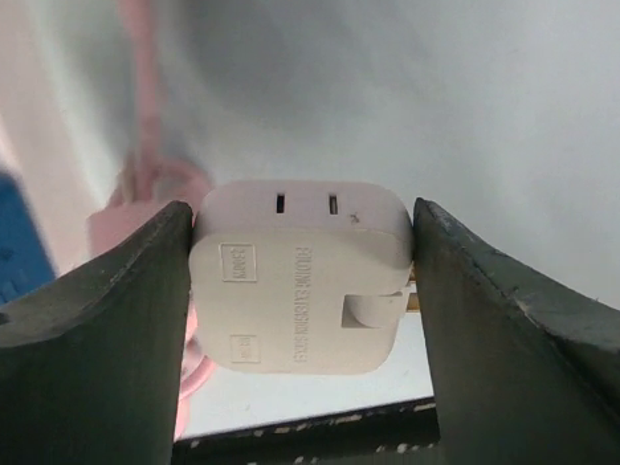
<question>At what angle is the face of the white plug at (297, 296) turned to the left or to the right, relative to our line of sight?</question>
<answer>0°.</answer>
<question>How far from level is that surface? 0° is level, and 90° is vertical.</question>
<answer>18°.</answer>
